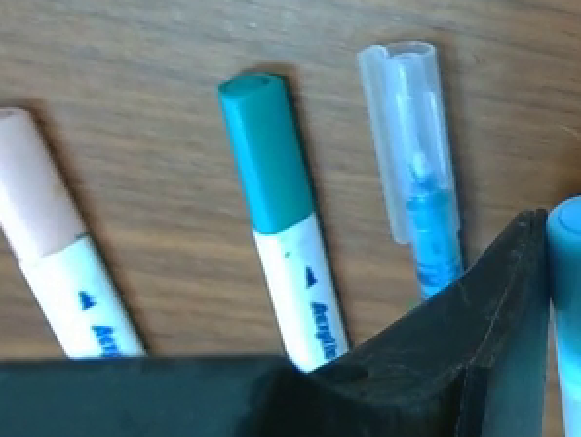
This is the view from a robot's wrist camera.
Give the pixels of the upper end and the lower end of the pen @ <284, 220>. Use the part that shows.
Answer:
<247, 74> and <321, 366>
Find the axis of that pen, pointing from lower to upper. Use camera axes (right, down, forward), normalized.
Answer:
(-0.21, -0.85, -0.48)
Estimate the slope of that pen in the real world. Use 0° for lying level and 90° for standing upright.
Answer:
0 degrees
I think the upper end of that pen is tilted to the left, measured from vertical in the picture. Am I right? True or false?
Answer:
true
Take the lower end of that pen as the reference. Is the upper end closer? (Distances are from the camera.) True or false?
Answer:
true
